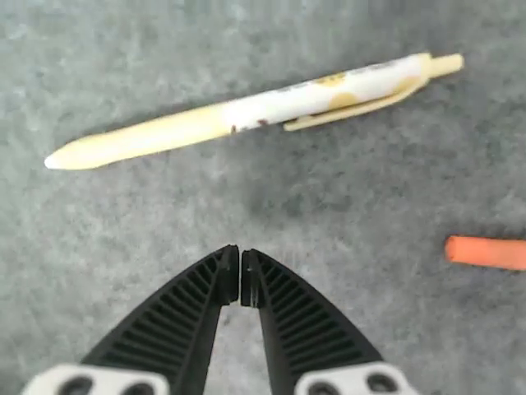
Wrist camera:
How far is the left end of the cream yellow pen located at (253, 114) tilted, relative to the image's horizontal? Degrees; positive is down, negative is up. 13
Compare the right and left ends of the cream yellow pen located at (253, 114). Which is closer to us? right
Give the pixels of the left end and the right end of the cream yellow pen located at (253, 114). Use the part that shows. (44, 162) and (464, 66)
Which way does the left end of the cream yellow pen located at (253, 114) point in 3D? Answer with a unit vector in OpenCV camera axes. [-0.97, 0.19, 0.15]
